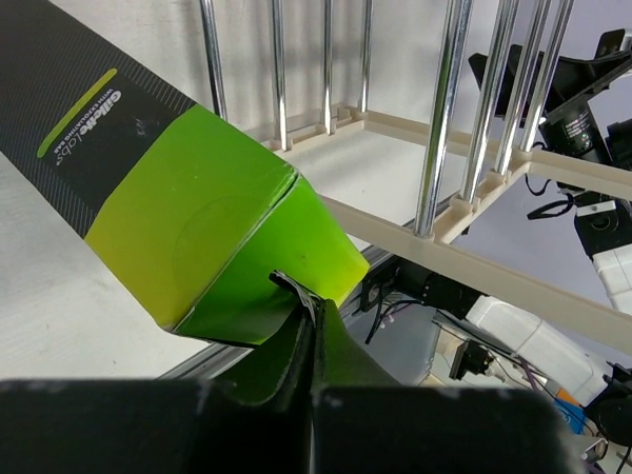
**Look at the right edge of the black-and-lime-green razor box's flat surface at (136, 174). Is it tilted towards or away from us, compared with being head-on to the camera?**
Towards

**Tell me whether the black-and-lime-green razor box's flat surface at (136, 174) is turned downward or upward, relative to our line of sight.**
Up

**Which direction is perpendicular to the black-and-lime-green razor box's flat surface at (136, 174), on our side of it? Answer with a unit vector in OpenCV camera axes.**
(-0.23, -0.30, -0.93)

